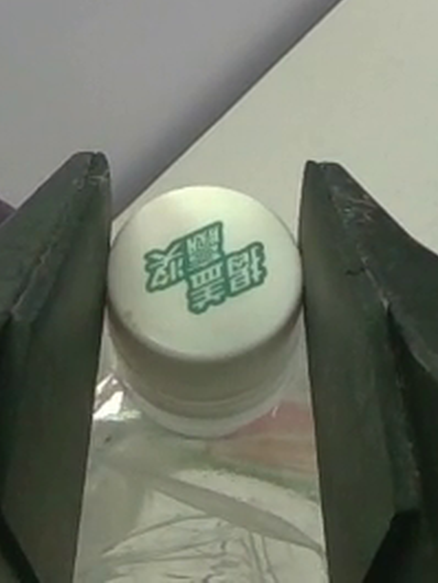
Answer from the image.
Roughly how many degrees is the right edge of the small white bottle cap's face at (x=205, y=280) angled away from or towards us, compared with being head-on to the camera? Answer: 5° towards
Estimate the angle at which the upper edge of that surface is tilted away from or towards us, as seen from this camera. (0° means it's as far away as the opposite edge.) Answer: 21° away
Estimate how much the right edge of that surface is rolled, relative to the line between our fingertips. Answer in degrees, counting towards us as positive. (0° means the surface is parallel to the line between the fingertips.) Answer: 4
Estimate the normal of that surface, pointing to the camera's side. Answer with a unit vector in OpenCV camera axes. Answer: [-0.07, -0.35, -0.93]
